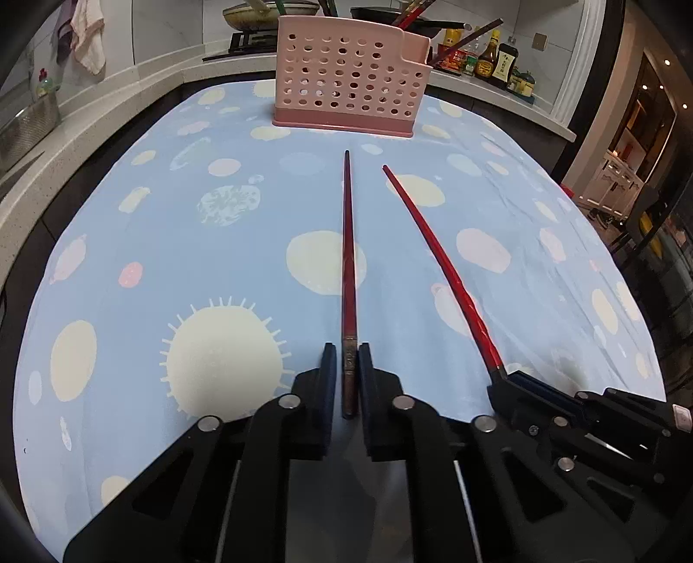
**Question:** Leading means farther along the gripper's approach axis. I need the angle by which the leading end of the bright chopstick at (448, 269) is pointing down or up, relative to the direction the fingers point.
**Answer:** Up by 39 degrees

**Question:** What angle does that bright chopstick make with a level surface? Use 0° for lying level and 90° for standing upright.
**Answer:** 1 degree

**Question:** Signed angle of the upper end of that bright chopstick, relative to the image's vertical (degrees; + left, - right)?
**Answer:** 29

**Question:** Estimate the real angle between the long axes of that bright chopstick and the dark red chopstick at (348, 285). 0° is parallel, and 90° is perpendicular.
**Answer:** 13 degrees

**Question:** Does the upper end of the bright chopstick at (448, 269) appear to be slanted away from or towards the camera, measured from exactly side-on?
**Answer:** Away from the camera

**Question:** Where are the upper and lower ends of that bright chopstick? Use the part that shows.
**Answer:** (383, 165) and (500, 379)

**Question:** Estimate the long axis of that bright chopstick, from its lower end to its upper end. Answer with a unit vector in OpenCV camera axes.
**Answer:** (-0.23, -0.80, 0.56)

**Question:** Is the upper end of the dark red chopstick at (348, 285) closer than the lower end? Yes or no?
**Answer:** No

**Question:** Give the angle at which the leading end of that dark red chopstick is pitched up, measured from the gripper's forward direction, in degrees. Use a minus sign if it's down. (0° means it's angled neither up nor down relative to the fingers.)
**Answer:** 38

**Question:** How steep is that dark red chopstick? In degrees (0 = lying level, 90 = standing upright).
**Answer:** 1 degree

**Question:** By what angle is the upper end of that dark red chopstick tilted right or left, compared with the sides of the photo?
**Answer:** Left by 1 degree

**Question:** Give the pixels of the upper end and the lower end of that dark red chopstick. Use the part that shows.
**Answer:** (347, 150) and (349, 419)

